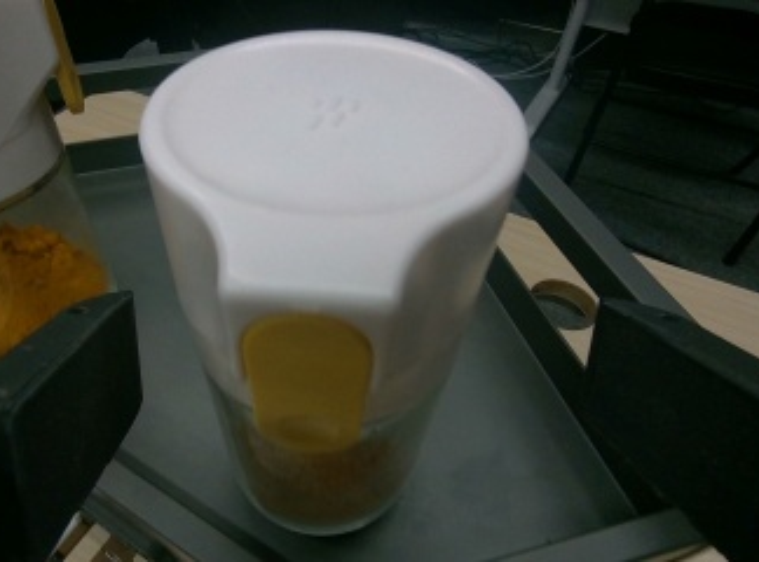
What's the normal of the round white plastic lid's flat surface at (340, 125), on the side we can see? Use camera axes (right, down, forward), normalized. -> [0.11, -0.66, -0.74]
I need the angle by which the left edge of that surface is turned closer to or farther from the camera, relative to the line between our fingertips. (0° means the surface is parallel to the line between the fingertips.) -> 0°
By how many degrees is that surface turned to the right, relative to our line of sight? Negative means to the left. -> 5
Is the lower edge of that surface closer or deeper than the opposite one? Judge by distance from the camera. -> Closer
